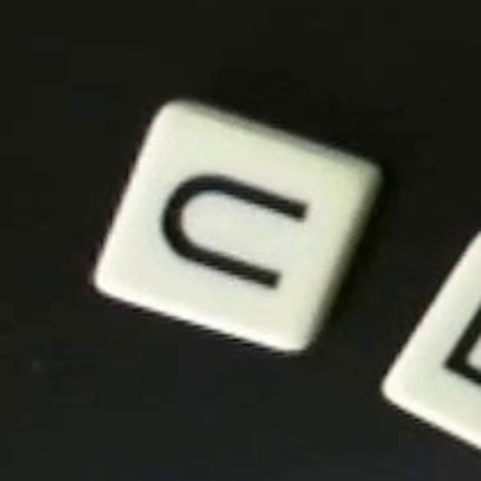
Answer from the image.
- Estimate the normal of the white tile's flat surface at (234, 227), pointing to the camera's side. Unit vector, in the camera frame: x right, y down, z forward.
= [-0.38, 0.23, -0.90]
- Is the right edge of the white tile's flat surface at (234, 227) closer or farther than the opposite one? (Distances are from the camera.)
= closer
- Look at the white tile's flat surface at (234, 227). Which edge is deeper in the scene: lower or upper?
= the lower edge
